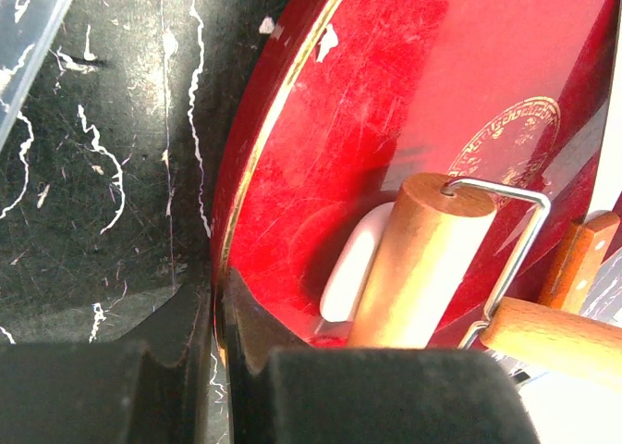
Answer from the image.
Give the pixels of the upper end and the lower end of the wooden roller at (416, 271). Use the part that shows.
(455, 178) and (377, 360)
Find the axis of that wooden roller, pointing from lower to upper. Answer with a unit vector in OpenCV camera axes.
(0.21, -0.87, -0.46)
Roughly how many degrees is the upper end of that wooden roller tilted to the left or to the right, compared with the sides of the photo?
23° right
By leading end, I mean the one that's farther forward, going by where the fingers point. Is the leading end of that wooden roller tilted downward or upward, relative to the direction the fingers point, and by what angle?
70° up
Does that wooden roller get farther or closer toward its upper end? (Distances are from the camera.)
Closer
